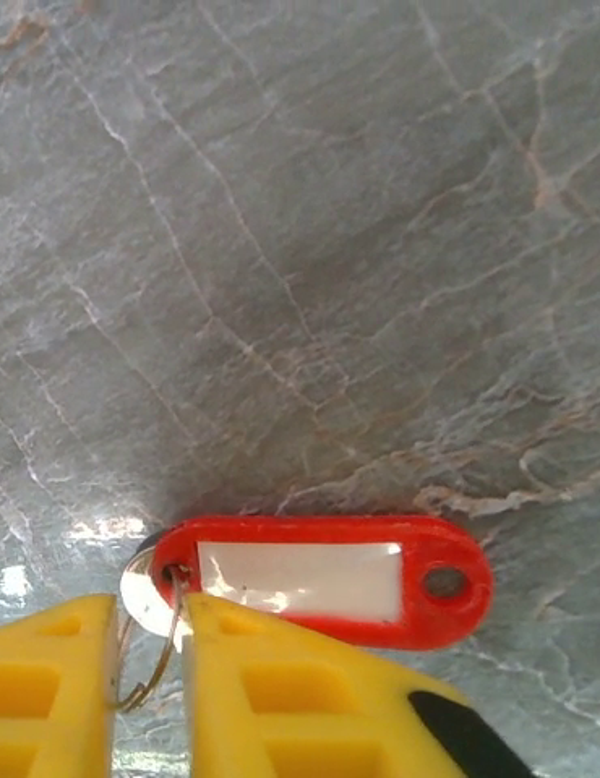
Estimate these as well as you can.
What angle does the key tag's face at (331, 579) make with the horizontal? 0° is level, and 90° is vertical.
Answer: 2°.
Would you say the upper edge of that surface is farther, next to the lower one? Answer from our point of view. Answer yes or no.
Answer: No.
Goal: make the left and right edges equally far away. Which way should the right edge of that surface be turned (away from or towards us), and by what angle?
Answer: Turn it away from us by 6°.
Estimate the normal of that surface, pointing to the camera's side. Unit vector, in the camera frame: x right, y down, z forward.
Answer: x=-0.12, y=0.24, z=-0.96
